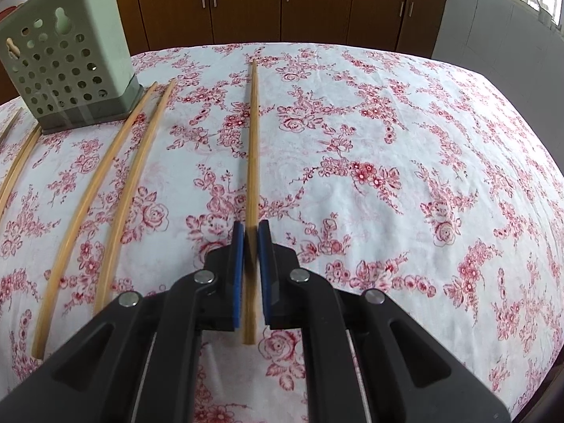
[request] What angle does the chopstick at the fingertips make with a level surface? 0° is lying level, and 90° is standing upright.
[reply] 1°.
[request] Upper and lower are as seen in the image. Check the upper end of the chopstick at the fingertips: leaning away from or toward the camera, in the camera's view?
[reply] Away from the camera.
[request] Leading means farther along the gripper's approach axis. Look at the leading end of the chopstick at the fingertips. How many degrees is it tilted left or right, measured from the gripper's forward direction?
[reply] 1° right.
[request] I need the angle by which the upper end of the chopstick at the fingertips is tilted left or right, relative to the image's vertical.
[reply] 1° right.
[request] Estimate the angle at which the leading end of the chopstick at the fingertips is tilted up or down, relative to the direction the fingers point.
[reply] 35° up.
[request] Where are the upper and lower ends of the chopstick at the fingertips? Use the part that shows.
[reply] (255, 59) and (249, 344)
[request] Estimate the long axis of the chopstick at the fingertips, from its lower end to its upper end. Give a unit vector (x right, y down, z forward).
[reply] (-0.05, -0.86, 0.51)
